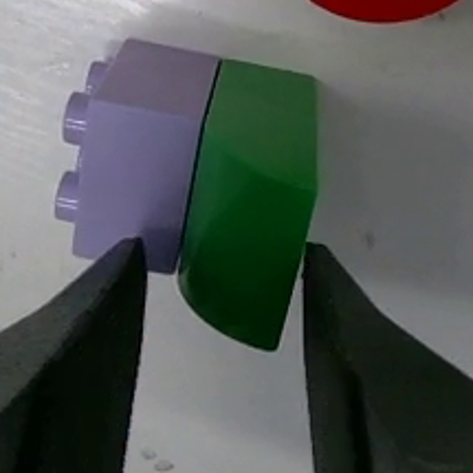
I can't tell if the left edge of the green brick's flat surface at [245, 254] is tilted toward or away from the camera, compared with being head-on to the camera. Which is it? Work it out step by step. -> Normal (right, down, forward): [-0.18, 0.44, -0.88]
Result: Away from the camera
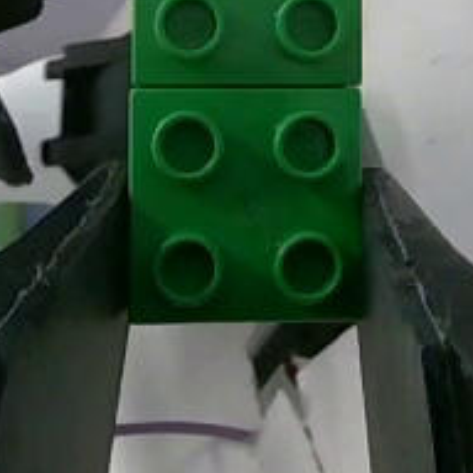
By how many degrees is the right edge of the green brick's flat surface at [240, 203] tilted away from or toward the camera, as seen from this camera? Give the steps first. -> Normal (right, down, forward): [0.01, 0.17, -0.99]
Result: Away from the camera by 1 deg
